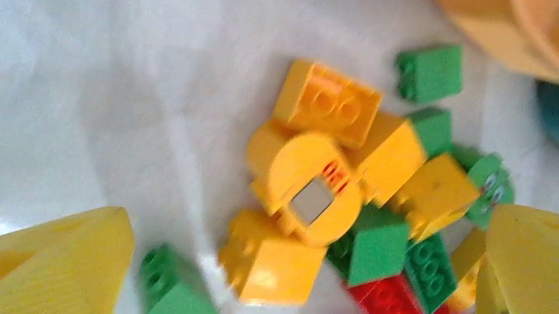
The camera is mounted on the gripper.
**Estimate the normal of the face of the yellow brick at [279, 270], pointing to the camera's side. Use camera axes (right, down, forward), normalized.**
[0.41, 0.34, -0.85]

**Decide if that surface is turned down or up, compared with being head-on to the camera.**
Down

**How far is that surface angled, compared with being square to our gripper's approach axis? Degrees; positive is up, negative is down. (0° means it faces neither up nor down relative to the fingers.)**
15

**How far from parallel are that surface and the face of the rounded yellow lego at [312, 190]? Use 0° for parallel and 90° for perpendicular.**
1 degree

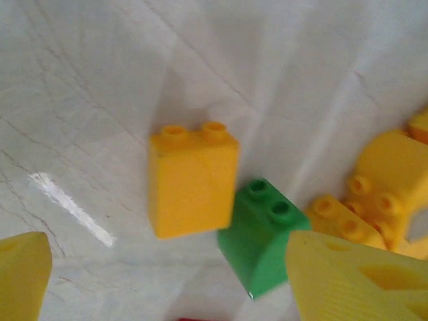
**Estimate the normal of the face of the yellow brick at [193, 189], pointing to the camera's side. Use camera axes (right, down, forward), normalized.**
[0.40, 0.47, -0.79]

